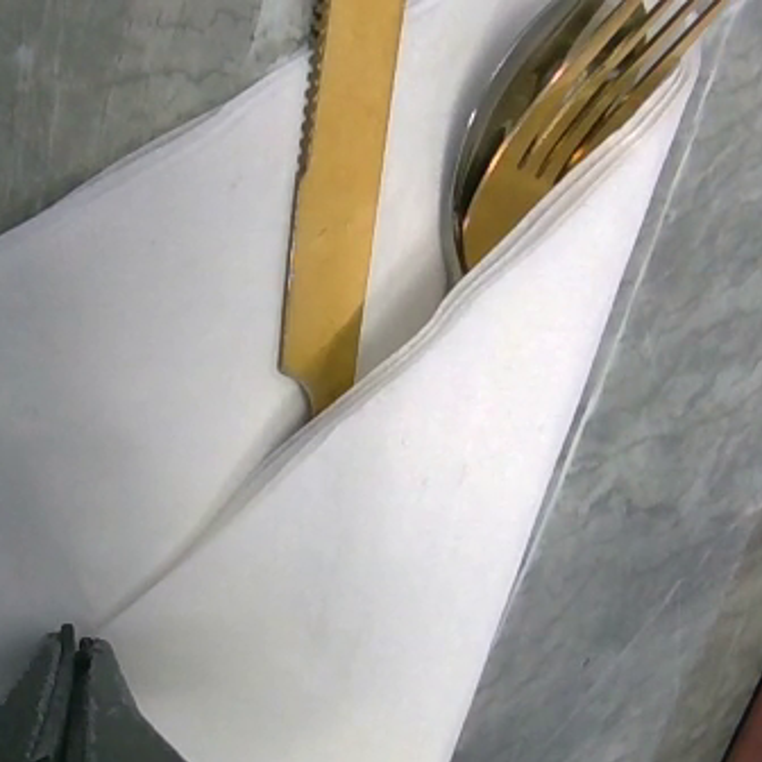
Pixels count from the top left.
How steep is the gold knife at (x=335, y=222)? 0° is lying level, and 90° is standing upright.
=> 3°.
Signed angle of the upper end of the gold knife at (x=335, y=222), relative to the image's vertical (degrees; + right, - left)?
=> 7
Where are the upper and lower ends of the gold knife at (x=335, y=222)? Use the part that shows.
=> (x=363, y=0) and (x=312, y=413)
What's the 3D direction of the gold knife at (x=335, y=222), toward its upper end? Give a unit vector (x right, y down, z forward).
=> [0.12, -0.99, -0.10]
